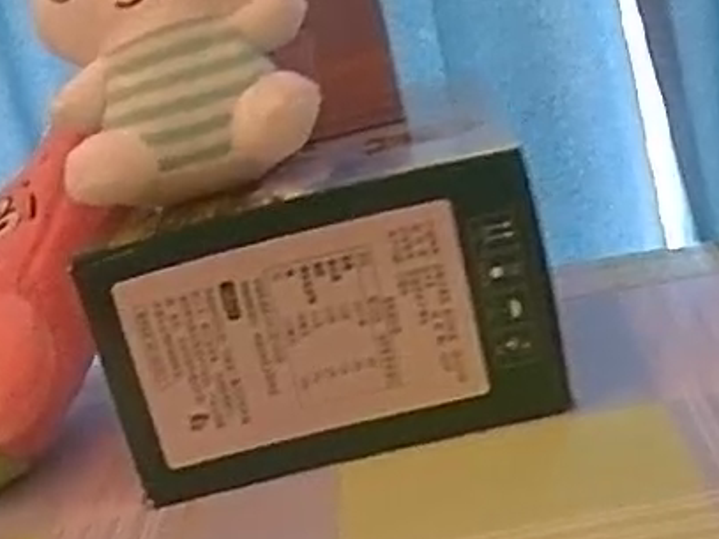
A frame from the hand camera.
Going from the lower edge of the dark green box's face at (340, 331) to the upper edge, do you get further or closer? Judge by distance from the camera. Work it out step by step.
Normal (right, down, forward): (-0.03, 0.23, -0.97)
Result: closer
